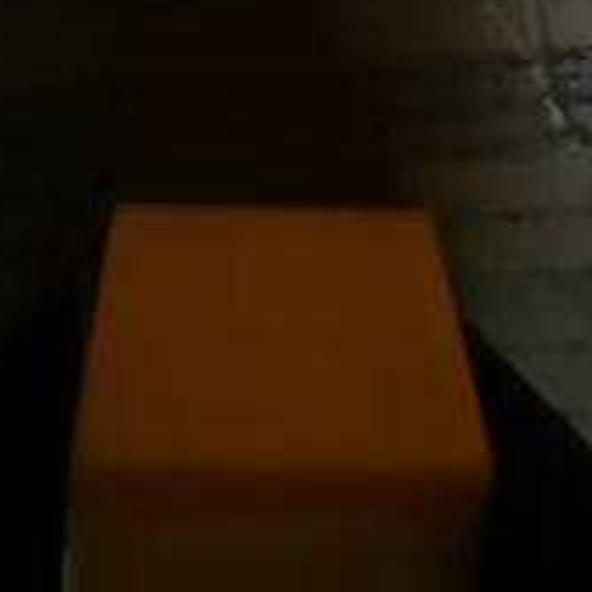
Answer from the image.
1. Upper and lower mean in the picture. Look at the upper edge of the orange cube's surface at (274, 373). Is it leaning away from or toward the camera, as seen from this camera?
Away.
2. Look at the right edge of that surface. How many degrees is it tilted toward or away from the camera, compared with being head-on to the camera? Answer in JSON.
{"direction": "away", "degrees": 5}
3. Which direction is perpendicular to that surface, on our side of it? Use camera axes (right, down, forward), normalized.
x=0.07, y=-0.70, z=-0.71
